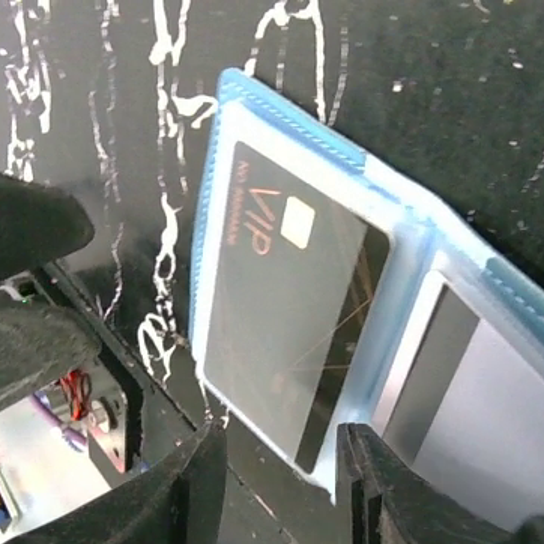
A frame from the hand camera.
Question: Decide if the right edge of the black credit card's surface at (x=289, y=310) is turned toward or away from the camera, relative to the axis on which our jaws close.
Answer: Toward the camera

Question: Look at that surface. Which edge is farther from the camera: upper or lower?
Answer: The lower edge

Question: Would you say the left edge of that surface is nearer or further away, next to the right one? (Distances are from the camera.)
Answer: Further away

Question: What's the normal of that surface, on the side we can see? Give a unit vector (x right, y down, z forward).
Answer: (-0.75, 0.23, -0.61)

